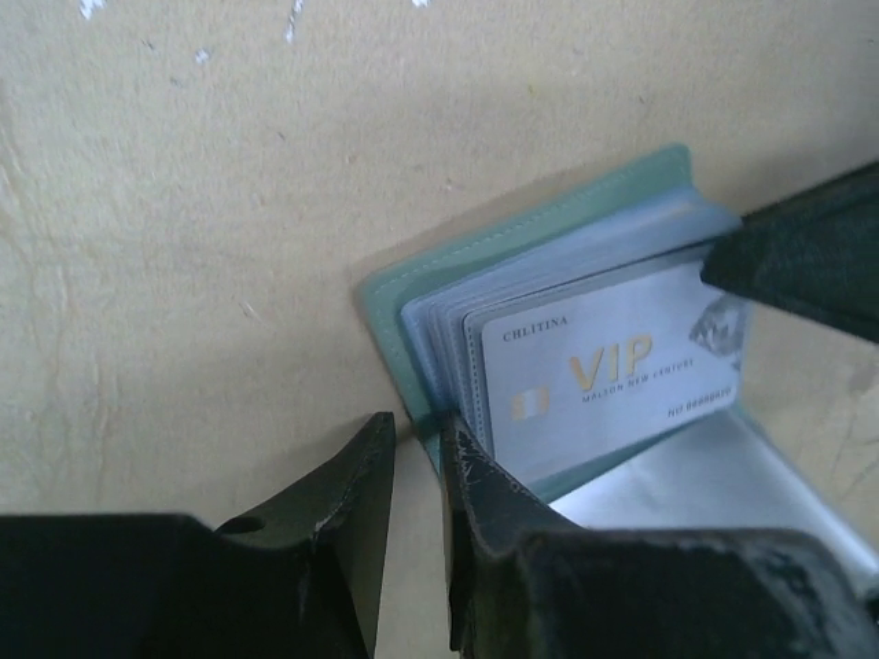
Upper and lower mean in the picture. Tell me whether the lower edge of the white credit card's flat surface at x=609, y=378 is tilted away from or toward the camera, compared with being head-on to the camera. away
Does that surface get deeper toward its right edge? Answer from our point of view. yes
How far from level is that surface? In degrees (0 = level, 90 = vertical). 7 deg
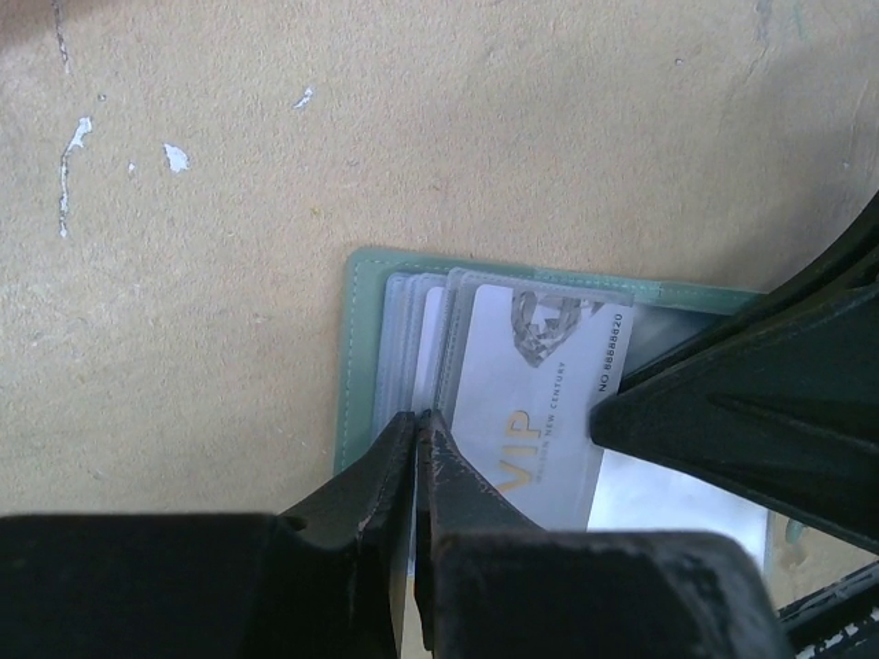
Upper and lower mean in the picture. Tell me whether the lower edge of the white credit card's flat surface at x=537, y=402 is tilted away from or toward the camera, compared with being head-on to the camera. away
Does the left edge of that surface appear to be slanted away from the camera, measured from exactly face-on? no
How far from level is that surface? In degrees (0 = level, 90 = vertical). 1 deg
